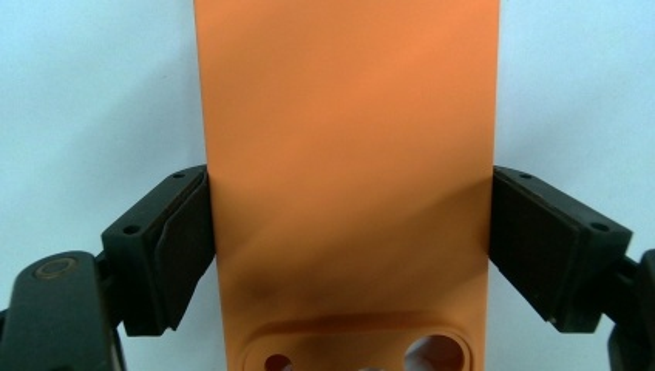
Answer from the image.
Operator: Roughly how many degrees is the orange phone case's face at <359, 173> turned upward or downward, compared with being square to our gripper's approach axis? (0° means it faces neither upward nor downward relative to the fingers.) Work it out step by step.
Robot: Normal (right, down, forward): x=0.00, y=0.17, z=-0.99
Fingers: x=0.00, y=-0.30, z=0.95
Result: 8 deg upward
